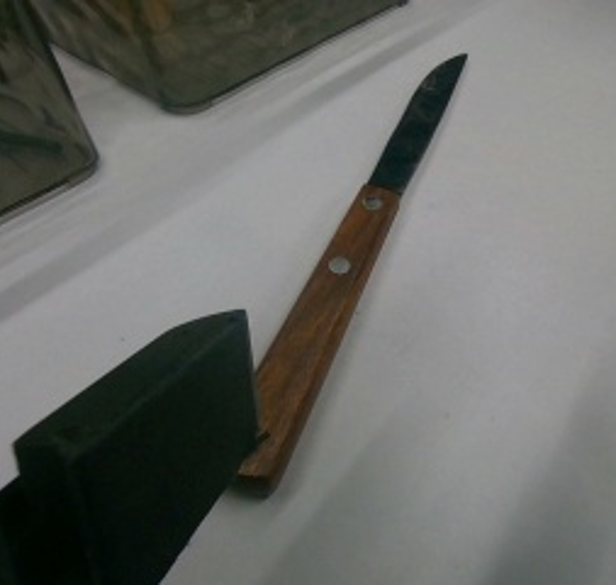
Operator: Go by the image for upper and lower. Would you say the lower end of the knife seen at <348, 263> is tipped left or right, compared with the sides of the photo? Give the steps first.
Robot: Ends: lower <239, 485>; upper <454, 49>
Result: left
